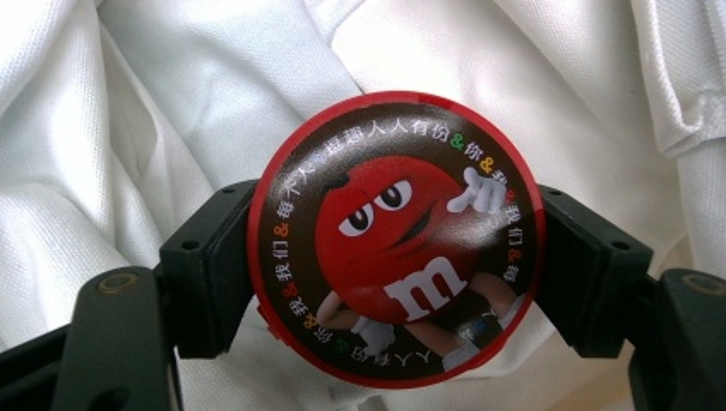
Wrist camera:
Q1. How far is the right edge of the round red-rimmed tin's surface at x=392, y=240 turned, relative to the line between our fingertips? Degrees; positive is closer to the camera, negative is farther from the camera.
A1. -3

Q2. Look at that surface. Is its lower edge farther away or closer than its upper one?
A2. farther away

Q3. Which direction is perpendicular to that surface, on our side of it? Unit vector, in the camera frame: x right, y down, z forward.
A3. x=0.04, y=0.08, z=-1.00

